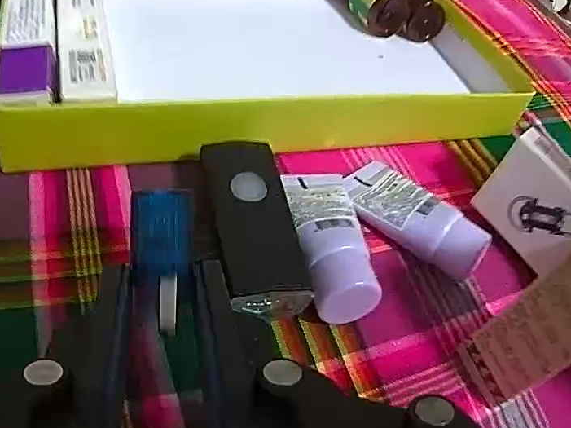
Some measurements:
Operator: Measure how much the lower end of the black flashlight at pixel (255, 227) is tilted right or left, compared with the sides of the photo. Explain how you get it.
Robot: Ends: lower (277, 317); upper (231, 137)
Result: 14 deg right
